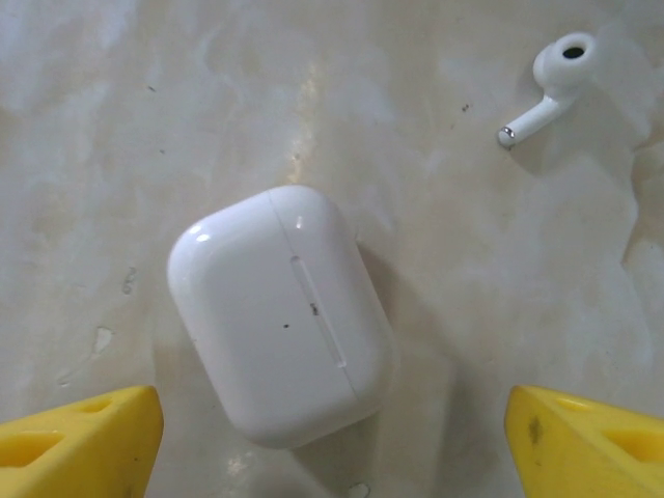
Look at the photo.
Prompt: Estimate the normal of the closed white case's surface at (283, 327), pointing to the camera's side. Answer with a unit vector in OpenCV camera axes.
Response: (0.09, 0.02, -1.00)

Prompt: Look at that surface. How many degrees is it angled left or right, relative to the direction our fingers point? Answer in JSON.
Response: {"direction": "right", "degrees": 5}

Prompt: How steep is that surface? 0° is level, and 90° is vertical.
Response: 3 degrees

